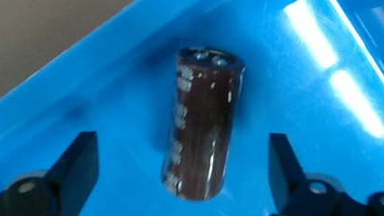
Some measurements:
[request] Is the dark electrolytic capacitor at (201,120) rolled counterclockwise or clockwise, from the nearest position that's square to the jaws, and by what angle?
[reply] clockwise by 10°
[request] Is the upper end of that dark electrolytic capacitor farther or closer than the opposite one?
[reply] closer
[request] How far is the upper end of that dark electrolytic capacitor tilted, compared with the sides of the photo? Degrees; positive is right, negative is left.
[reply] 9
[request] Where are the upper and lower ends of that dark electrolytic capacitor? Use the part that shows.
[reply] (213,49) and (188,199)
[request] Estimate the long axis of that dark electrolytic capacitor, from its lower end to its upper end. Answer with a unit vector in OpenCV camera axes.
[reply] [0.14, -0.89, -0.44]
